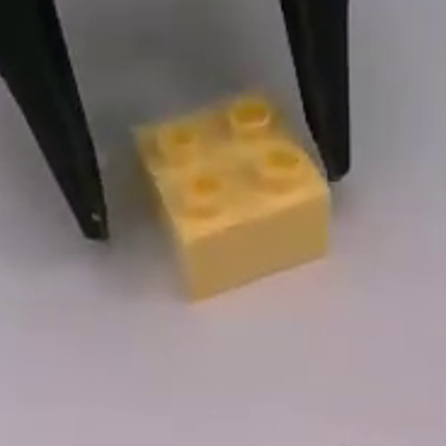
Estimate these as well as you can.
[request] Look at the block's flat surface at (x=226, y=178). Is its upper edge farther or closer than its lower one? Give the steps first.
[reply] Normal (right, down, forward): (-0.14, -0.71, -0.69)
Result: Farther
